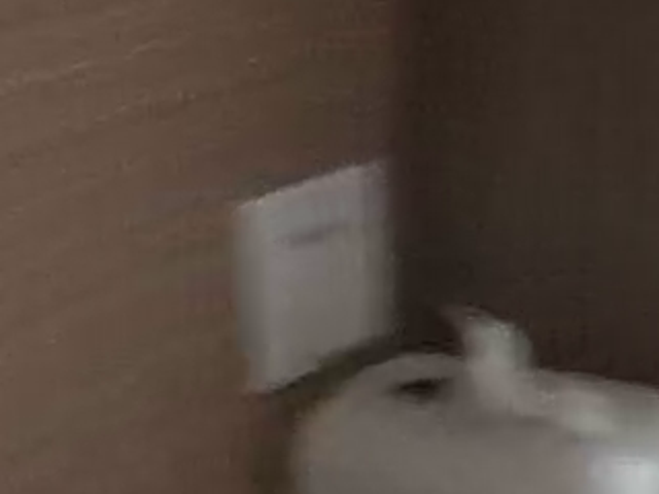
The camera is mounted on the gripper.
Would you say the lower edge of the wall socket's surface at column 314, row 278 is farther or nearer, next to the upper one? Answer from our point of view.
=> Farther.
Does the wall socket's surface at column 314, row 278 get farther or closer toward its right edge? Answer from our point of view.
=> Farther.
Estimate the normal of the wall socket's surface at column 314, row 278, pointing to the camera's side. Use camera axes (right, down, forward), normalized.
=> (0.74, 0.10, -0.67)
